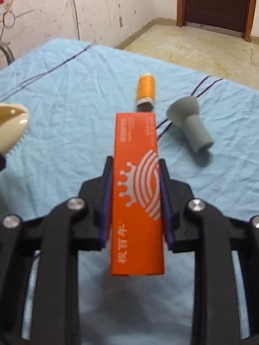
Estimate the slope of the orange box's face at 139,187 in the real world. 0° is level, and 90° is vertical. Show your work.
Normal (right, down, forward): x=-0.05, y=-0.38, z=-0.93
Up: x=-0.07, y=-0.51, z=-0.86
Result: 9°
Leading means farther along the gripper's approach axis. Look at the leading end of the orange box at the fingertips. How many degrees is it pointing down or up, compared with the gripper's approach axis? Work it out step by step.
Ends: upper 134,112; lower 139,275
Axis, lower to upper (right, down, forward): x=-0.01, y=-0.93, z=0.37
Fingers: x=0.02, y=-0.50, z=0.86
Result: 38° up
